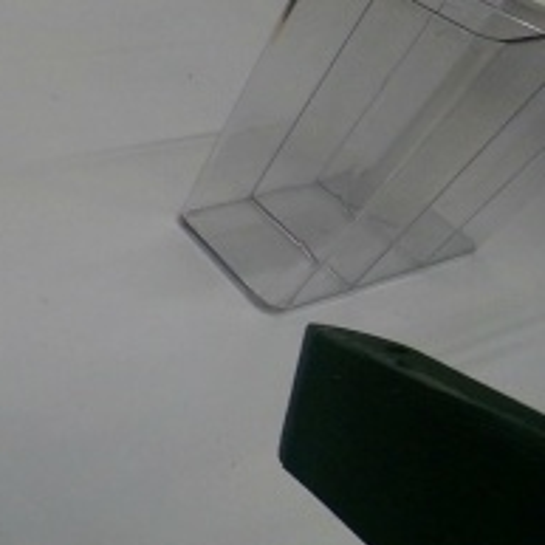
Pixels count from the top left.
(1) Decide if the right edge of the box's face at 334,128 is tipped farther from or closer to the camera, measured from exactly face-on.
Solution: Closer
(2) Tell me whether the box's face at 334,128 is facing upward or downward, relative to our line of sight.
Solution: Down
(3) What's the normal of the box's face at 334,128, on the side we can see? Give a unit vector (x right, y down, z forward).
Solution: (-0.56, 0.41, -0.72)
